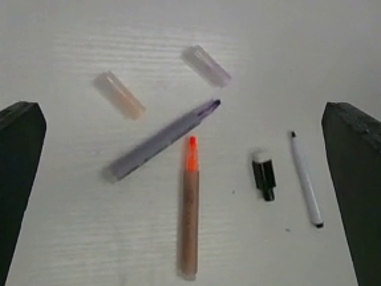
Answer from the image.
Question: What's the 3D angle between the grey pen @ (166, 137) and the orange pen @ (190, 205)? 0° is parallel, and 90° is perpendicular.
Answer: 58°

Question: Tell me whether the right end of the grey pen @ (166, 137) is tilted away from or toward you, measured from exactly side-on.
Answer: away

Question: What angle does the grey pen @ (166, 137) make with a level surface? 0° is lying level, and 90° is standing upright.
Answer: 1°

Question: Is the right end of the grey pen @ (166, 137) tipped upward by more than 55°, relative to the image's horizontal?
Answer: nope

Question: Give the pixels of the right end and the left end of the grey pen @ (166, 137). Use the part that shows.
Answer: (219, 100) and (110, 175)

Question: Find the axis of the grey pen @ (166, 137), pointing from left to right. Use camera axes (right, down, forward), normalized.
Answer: (0.76, -0.53, 0.37)

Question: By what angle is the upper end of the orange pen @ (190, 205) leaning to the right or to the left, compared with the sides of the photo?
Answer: 2° right

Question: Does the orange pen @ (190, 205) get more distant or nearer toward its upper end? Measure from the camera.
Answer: nearer

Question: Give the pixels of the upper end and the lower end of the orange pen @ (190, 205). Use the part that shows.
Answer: (193, 136) and (188, 279)

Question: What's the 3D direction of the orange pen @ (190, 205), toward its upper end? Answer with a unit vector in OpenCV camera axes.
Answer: (0.03, -1.00, -0.08)

